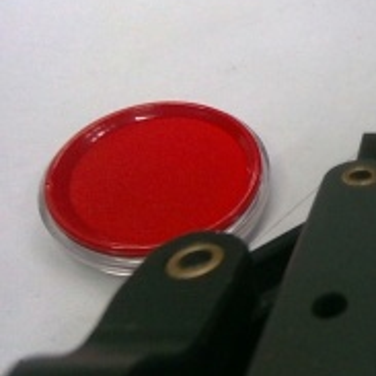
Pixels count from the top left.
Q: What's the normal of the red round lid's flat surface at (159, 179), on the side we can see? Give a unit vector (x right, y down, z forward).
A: (-0.14, -0.59, -0.79)
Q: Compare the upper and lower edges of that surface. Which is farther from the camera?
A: the upper edge
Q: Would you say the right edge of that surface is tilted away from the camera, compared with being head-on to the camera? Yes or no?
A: no
